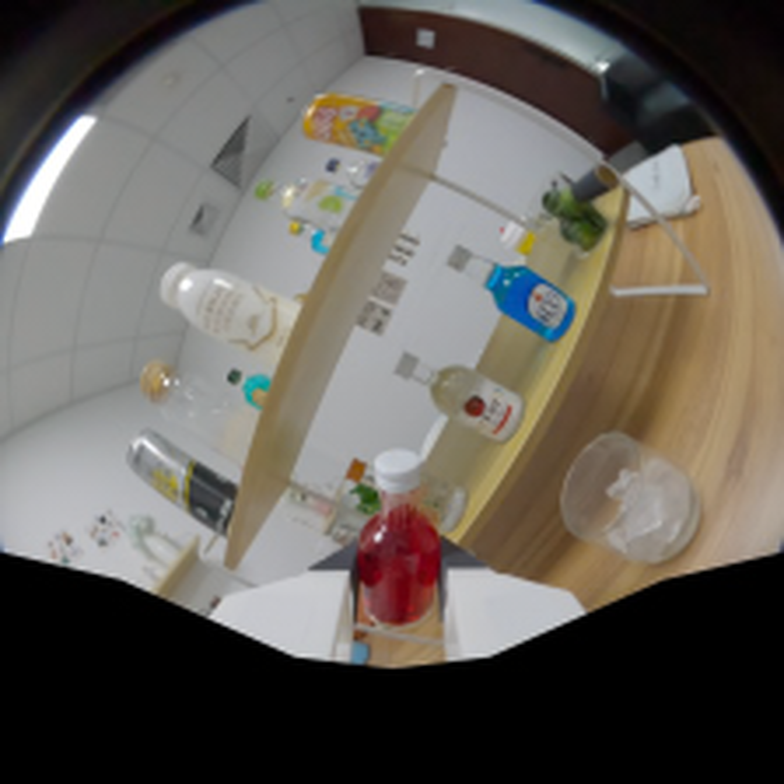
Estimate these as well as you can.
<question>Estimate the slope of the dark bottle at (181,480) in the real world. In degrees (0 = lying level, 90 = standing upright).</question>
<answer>89 deg</answer>
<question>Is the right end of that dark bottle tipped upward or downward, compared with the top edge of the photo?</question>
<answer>Down</answer>
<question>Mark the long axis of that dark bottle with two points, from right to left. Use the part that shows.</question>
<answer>(235,515) and (132,440)</answer>
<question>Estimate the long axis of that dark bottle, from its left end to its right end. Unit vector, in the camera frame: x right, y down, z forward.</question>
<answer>(0.89, 0.44, 0.06)</answer>
